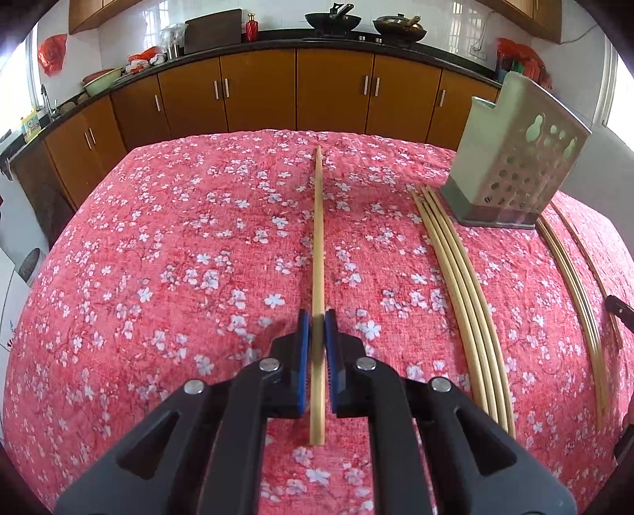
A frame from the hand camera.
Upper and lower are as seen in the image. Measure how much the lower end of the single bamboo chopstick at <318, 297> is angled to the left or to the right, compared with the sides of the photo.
0 deg
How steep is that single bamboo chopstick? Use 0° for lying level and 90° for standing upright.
0 deg
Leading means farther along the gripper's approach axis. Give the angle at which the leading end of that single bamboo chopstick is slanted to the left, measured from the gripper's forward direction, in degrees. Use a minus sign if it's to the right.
-1
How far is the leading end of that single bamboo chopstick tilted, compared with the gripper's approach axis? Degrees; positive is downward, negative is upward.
-36
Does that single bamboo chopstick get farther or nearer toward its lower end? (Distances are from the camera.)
nearer
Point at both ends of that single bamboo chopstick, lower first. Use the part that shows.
<317, 445> and <318, 146>
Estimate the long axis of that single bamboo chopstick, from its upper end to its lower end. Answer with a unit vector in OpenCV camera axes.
[-0.01, 0.78, -0.62]
